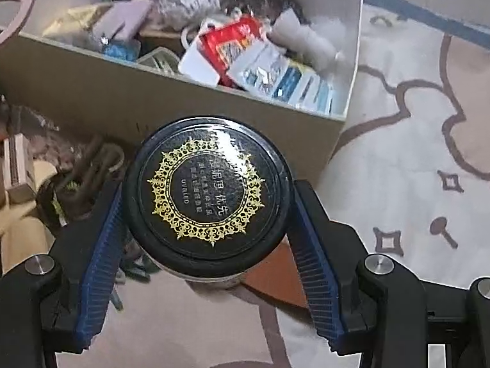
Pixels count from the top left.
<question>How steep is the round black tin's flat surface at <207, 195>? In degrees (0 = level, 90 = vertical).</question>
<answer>11°.</answer>
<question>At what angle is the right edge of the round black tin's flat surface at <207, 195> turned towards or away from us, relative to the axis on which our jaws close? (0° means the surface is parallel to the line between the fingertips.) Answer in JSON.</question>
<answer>{"direction": "away", "degrees": 3}</answer>
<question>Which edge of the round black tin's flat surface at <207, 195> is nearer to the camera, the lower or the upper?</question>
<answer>Lower.</answer>
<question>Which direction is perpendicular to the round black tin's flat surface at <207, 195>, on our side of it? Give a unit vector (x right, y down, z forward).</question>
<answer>x=0.14, y=-0.33, z=-0.93</answer>
